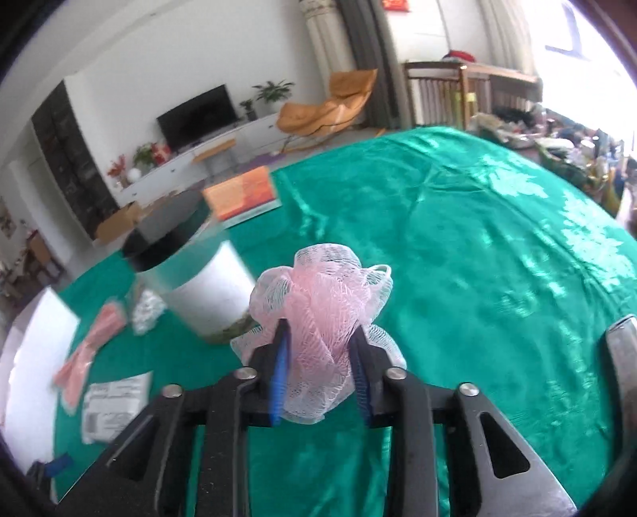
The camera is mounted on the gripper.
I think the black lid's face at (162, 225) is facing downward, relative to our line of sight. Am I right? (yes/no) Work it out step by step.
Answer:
Normal (right, down, forward): x=-0.19, y=-0.69, z=-0.70
Result: No.
